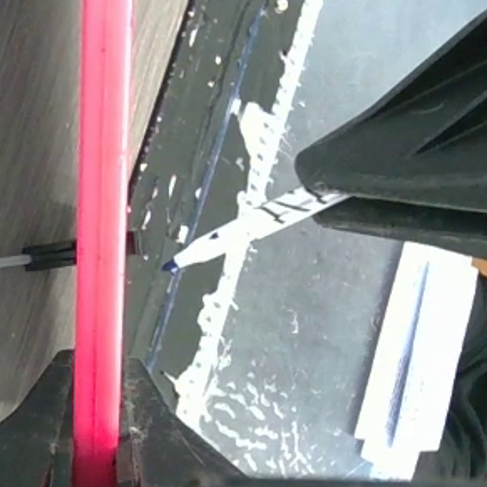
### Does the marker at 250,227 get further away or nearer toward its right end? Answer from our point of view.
nearer

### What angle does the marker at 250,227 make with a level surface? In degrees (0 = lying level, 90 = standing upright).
54°

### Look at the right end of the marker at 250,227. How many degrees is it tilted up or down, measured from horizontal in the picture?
up by 25°

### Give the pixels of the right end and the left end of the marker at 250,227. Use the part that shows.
342,185 and 162,267

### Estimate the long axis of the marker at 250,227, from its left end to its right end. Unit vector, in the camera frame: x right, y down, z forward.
(0.88, -0.40, -0.25)

